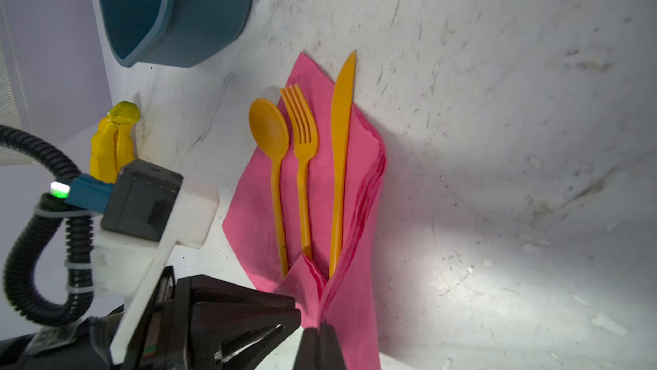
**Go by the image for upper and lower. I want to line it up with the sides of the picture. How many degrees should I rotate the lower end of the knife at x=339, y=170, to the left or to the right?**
turn it right by 2 deg

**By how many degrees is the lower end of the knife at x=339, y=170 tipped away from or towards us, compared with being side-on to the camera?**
away by 6 deg

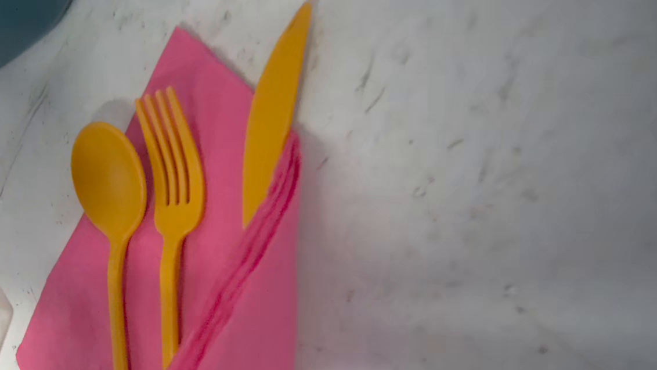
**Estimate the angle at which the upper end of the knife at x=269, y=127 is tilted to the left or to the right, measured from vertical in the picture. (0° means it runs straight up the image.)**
right by 14 deg

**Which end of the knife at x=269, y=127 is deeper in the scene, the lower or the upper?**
upper

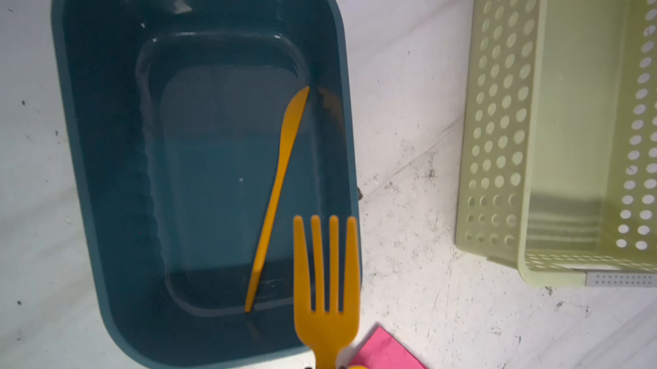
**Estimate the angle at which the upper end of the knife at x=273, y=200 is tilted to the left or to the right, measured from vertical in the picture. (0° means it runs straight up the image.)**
right by 13 deg

